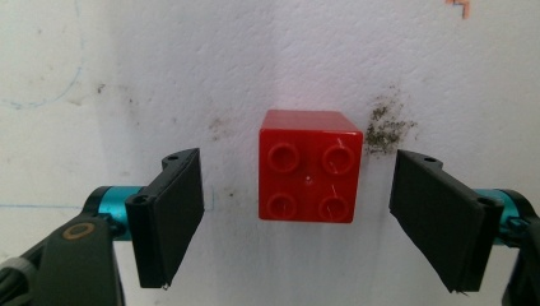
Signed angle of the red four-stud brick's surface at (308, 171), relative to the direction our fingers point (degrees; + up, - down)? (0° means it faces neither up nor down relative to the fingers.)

4

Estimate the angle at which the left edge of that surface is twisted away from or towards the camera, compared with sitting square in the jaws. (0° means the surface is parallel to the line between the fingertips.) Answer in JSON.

{"direction": "away", "degrees": 3}

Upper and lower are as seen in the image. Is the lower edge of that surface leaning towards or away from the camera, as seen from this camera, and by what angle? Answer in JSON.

{"direction": "away", "degrees": 18}

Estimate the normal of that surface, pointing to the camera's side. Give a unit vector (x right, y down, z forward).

[-0.05, 0.24, -0.97]

